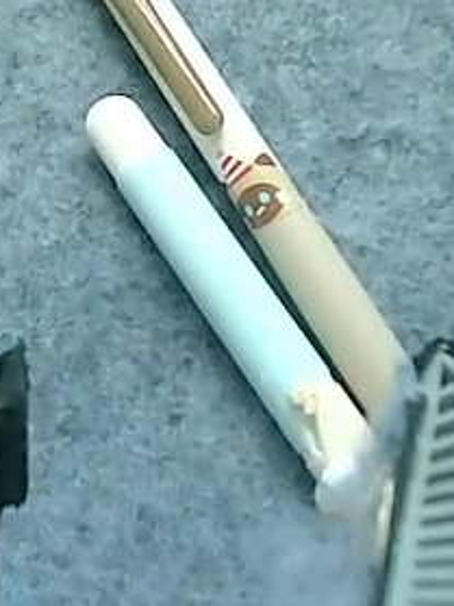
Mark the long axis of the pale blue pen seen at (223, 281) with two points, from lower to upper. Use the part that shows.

(356, 476) and (100, 100)

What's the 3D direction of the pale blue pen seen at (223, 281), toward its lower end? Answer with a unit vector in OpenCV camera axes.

x=0.55, y=0.82, z=-0.17

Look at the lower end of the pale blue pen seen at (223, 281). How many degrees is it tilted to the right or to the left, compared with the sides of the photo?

34° to the right

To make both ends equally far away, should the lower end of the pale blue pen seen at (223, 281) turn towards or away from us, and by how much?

turn it 11° away from us

